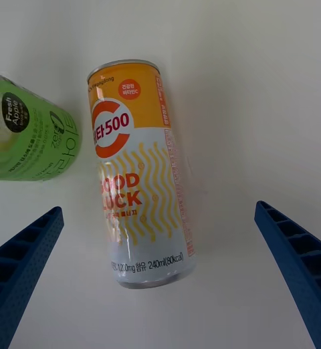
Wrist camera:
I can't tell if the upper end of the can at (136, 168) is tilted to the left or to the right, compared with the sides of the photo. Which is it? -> to the left
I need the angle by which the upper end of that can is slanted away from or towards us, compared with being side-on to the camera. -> 7 degrees away from us
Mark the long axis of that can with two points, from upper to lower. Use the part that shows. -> (118, 60) and (156, 286)
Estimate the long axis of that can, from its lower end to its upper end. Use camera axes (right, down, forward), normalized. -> [-0.18, -0.98, 0.07]
